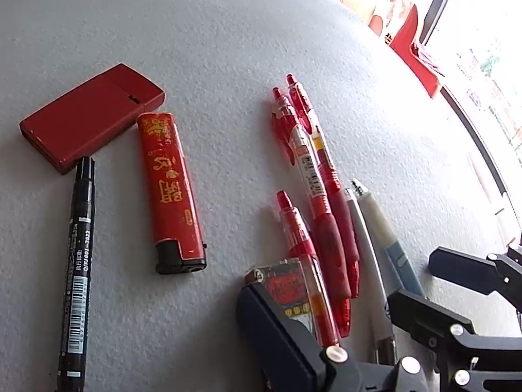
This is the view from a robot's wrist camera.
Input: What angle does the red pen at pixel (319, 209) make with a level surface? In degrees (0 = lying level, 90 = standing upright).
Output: 0 deg
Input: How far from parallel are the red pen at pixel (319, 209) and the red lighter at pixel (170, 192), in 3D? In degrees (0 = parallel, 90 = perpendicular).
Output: 5 deg
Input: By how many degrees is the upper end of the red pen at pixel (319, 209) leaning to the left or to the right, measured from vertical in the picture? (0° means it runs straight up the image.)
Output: 16 deg to the left
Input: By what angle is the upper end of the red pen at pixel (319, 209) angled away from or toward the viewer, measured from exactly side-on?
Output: 26 deg away from the viewer
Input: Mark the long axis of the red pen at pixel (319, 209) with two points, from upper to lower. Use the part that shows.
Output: (272, 88) and (344, 336)
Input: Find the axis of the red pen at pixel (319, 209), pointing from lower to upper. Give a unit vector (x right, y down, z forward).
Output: [-0.22, -0.86, 0.46]
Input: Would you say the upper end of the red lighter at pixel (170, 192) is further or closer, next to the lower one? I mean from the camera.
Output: further
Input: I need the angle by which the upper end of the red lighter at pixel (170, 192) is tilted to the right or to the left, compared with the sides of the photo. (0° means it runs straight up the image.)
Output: 11 deg to the left
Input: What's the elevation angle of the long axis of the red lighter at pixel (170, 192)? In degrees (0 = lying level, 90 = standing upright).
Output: 1 deg
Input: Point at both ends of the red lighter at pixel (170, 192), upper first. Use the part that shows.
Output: (154, 111) and (184, 273)
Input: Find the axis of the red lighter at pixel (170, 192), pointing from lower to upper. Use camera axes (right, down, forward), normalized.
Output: [-0.29, -0.87, 0.41]
